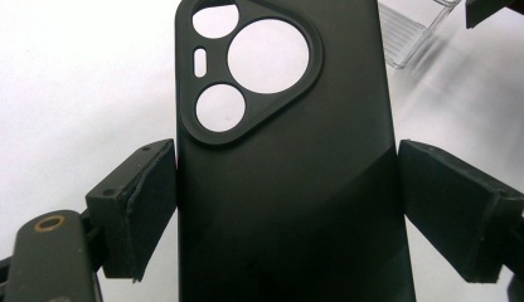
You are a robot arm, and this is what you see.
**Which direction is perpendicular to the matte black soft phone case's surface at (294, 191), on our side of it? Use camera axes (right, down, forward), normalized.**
[-0.02, -0.10, -0.99]

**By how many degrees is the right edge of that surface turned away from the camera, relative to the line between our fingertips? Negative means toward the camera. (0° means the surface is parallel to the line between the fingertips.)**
-2

